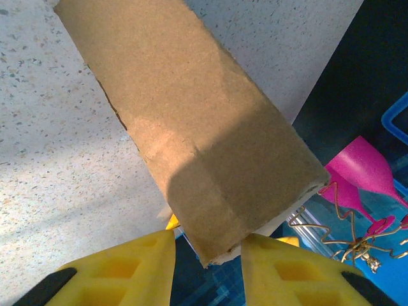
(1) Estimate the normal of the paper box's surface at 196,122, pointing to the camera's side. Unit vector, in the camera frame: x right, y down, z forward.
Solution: (-0.32, -0.08, -0.94)
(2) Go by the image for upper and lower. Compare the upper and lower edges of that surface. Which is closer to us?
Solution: lower
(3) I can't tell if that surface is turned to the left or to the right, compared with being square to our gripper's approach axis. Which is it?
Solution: left
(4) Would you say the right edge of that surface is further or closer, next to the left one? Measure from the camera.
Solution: closer
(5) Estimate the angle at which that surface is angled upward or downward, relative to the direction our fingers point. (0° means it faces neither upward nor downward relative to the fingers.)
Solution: up by 32 degrees
